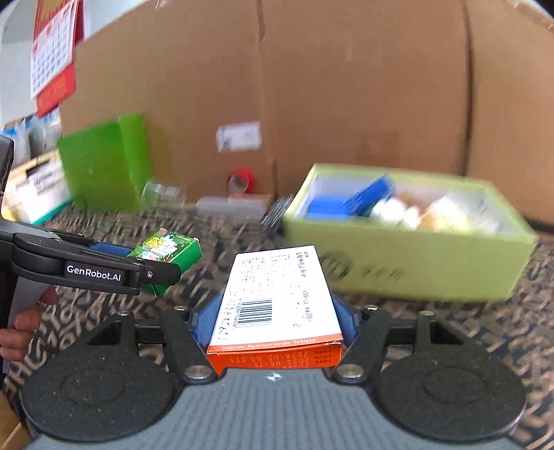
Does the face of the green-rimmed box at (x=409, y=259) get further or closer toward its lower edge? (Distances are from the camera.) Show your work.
Normal (right, down, forward): (-0.29, 0.49, -0.82)
Result: further
